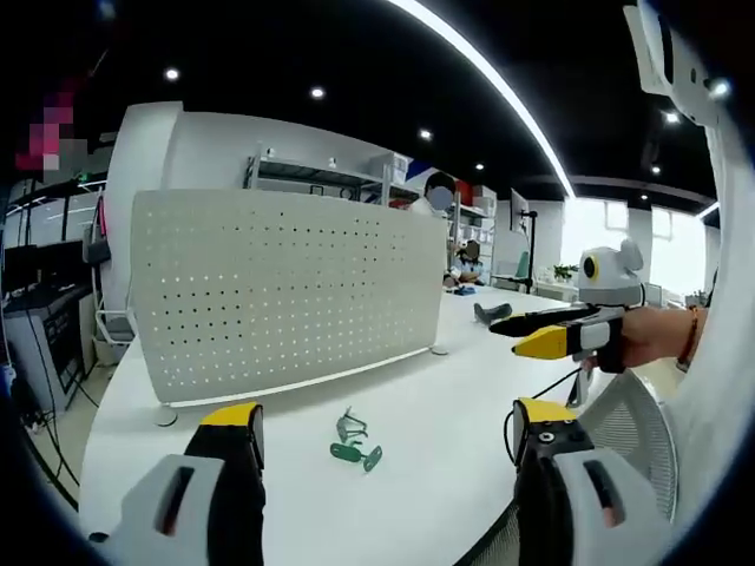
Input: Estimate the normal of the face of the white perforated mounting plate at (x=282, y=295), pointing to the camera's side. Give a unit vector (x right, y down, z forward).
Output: x=0.60, y=0.17, z=-0.78
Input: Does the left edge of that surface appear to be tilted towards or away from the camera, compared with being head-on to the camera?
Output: Towards
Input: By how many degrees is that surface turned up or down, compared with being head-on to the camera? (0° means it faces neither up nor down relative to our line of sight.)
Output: 13° down
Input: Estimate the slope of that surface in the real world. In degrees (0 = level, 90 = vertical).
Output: 90°
